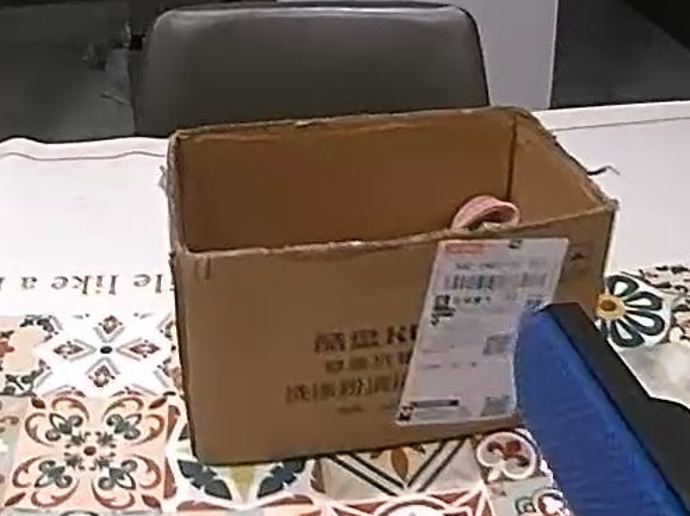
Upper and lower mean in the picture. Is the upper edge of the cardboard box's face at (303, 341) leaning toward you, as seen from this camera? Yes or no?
Yes.
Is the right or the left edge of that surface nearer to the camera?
Left.
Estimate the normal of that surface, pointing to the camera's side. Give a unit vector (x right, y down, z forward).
[0.18, 0.55, -0.81]
